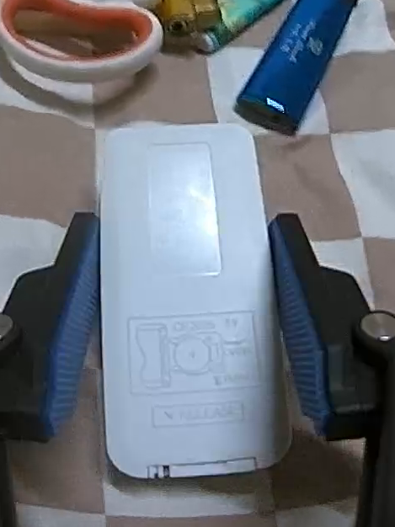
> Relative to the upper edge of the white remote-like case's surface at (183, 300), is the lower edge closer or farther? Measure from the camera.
closer
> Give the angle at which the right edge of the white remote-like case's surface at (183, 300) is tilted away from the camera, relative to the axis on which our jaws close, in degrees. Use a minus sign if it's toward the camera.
1
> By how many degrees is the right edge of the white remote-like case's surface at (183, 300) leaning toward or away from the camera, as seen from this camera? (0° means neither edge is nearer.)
away from the camera by 2 degrees
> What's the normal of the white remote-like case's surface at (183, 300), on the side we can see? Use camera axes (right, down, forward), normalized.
(0.06, -0.25, -0.97)
